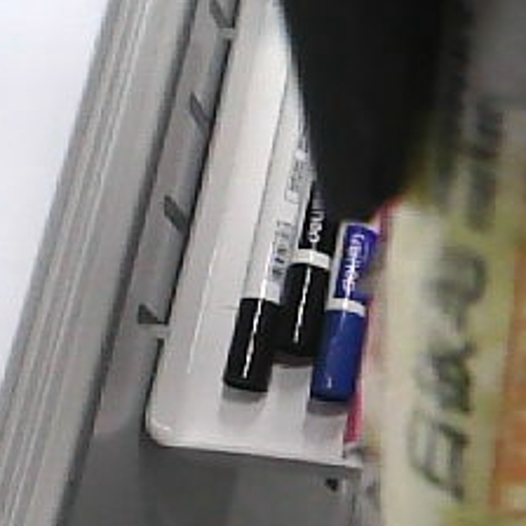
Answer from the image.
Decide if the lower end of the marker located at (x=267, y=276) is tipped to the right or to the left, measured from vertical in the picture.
to the left
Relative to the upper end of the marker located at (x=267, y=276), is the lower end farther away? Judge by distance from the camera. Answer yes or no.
no
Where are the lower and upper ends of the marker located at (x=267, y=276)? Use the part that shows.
(x=243, y=390) and (x=291, y=162)
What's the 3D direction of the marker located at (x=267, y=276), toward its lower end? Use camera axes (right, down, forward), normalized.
(-0.20, 0.93, -0.32)
